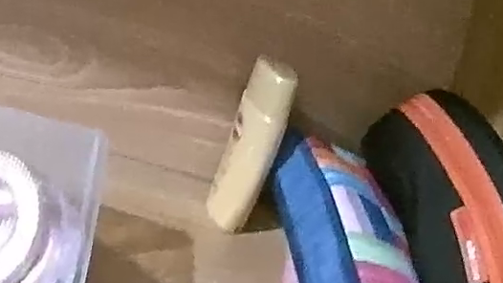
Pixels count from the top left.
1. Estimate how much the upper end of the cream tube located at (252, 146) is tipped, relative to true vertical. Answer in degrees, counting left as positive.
1
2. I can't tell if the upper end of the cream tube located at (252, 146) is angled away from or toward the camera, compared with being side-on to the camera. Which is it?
Toward the camera
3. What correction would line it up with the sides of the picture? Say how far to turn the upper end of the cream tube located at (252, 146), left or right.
Turn it 20° left
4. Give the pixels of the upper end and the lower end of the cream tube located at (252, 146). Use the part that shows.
(279, 61) and (219, 229)
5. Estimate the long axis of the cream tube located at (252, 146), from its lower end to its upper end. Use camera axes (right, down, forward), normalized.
x=0.36, y=-0.85, z=-0.39
